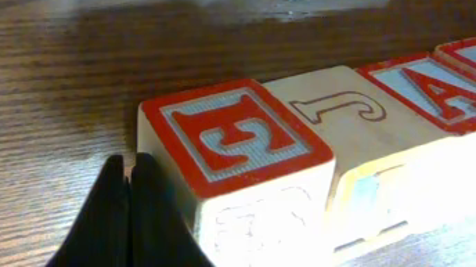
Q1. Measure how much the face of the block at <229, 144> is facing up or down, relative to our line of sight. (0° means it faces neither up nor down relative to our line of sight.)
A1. Up by 45°

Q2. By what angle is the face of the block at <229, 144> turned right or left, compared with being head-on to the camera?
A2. Right by 9°

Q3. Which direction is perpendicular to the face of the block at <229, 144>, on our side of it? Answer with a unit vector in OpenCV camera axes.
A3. x=0.13, y=-0.71, z=-0.69

